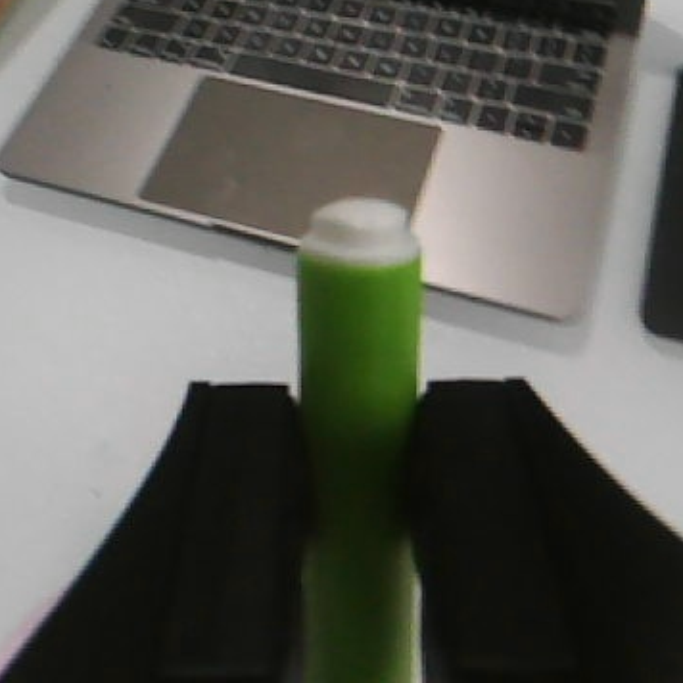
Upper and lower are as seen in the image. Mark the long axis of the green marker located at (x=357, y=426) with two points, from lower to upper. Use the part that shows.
(x=357, y=682) and (x=357, y=200)
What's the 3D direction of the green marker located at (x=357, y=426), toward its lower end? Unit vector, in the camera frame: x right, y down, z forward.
[0.00, 0.90, 0.44]
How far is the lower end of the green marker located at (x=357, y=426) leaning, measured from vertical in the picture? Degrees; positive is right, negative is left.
0
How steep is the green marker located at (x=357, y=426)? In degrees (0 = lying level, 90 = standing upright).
51 degrees.
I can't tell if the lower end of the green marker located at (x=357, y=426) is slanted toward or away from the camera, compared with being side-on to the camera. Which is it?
Away.
